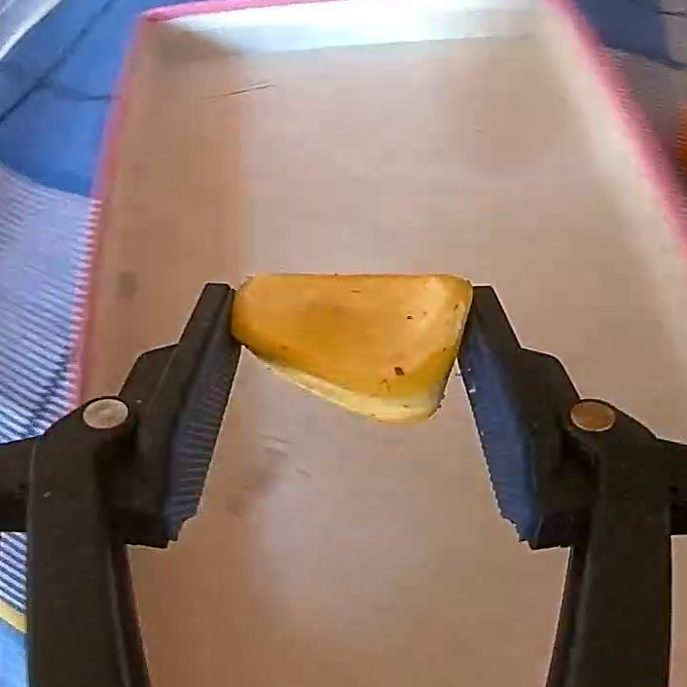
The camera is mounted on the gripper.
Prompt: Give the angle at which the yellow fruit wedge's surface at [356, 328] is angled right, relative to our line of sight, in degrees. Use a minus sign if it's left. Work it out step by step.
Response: Normal (right, down, forward): x=-0.09, y=-0.46, z=-0.88
Result: -5

